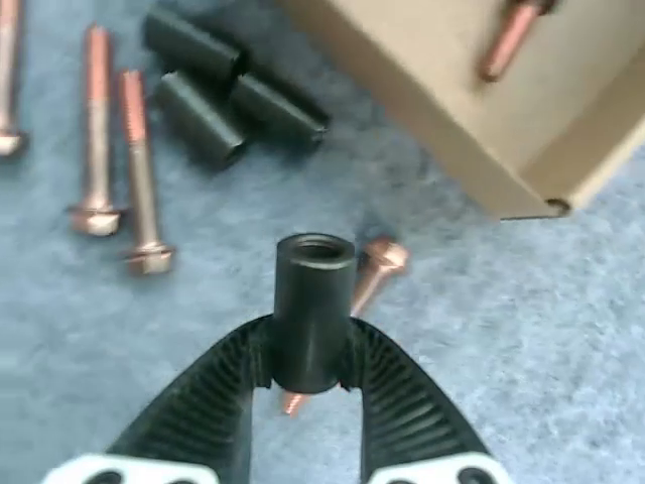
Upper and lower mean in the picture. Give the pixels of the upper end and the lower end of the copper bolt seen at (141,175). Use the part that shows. (128,70) and (153,273)
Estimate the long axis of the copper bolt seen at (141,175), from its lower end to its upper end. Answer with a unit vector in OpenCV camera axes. [-0.13, -0.99, 0.04]
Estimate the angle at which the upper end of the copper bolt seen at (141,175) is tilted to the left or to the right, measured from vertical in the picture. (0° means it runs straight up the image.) left by 7°
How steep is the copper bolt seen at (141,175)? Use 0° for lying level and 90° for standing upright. 4°
